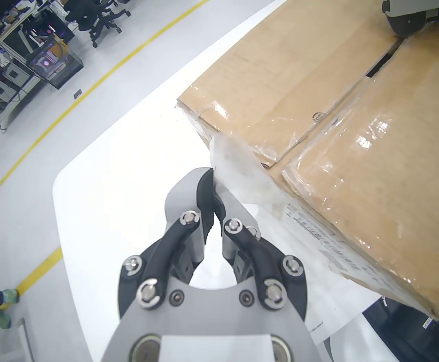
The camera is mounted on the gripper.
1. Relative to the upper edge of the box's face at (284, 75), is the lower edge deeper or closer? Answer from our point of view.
Closer.
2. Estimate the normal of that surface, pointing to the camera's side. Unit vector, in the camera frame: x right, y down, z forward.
[-0.26, -0.31, -0.91]
